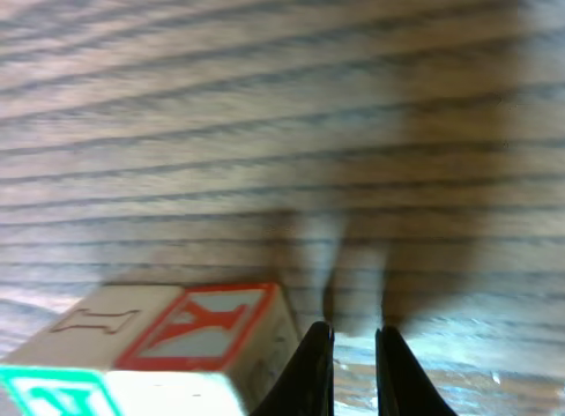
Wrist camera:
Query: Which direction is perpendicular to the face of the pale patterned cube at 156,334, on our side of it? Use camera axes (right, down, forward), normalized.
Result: x=-0.23, y=-0.90, z=-0.36
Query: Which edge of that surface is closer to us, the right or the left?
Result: Right
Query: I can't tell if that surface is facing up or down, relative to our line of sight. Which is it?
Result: Up
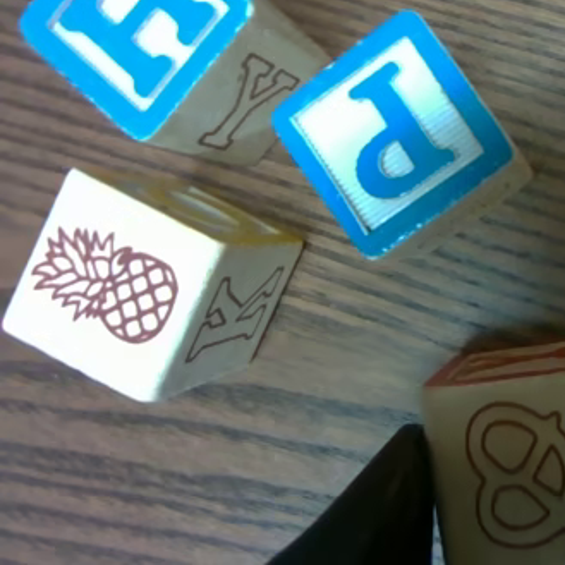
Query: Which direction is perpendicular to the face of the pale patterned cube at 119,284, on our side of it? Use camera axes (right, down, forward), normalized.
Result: x=-0.47, y=0.07, z=-0.88
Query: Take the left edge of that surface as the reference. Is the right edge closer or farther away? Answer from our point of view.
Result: Closer
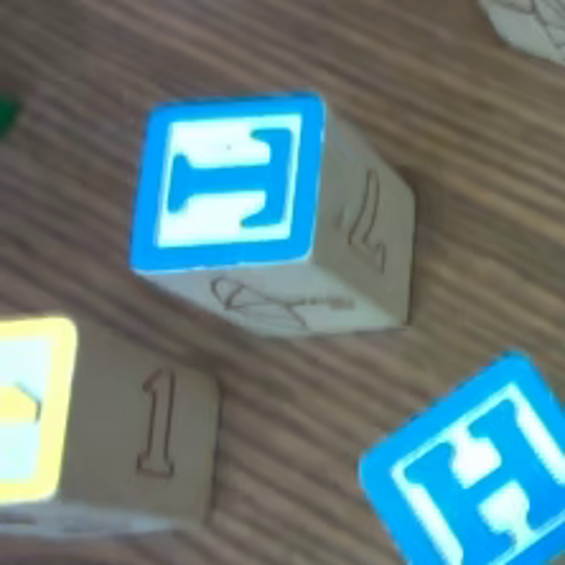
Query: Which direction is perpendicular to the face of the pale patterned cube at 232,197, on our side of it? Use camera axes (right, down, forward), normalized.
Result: x=-0.54, y=-0.37, z=-0.76
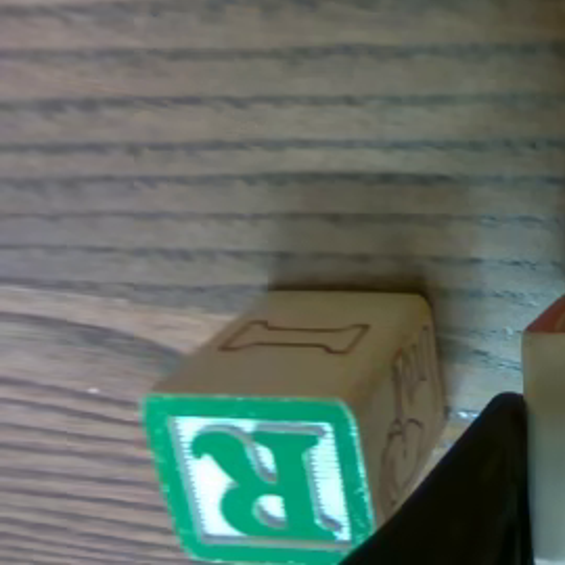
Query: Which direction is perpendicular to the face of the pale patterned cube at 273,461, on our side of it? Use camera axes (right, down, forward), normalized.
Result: x=-0.48, y=0.43, z=-0.77
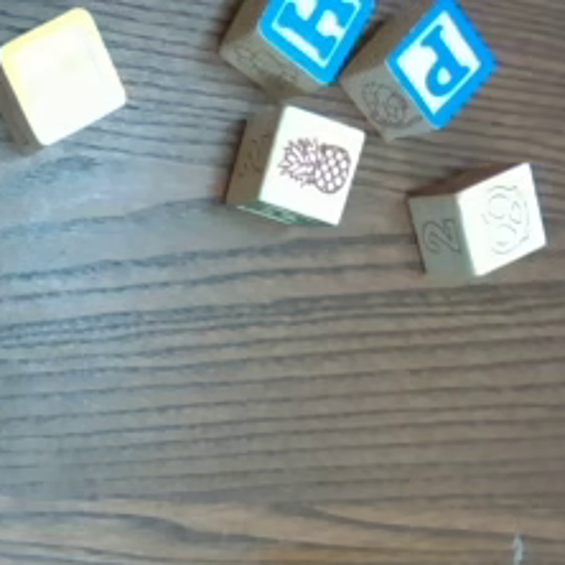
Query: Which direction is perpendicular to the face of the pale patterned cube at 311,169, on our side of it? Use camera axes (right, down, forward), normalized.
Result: x=0.44, y=0.05, z=-0.90
